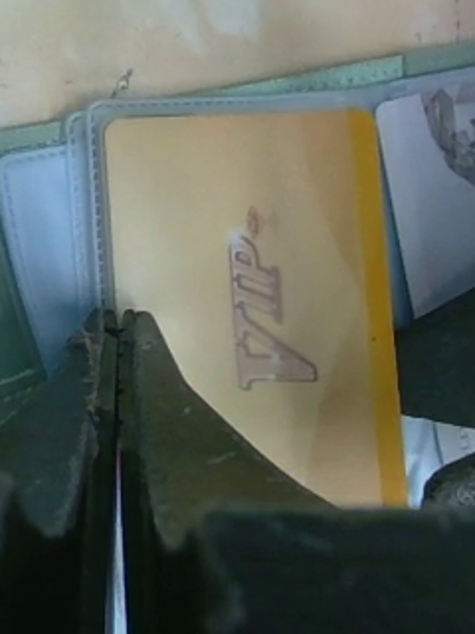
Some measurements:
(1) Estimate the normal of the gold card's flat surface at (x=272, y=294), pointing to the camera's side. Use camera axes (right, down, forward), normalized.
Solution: [0.41, 0.05, -0.91]
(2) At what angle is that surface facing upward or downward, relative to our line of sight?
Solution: Downward by 1 deg
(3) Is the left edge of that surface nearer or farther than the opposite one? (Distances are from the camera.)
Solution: Nearer
